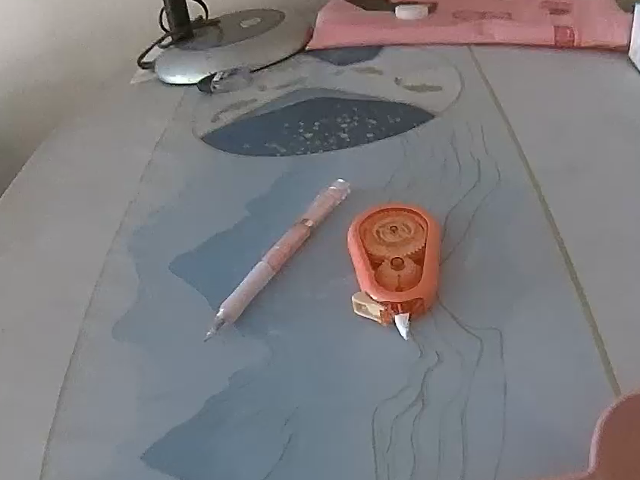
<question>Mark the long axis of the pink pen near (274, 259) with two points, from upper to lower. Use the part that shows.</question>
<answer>(347, 181) and (205, 340)</answer>
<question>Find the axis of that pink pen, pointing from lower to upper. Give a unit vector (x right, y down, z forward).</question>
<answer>x=0.53, y=-0.61, z=0.59</answer>
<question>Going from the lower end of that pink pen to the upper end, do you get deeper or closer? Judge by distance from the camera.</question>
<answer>deeper</answer>
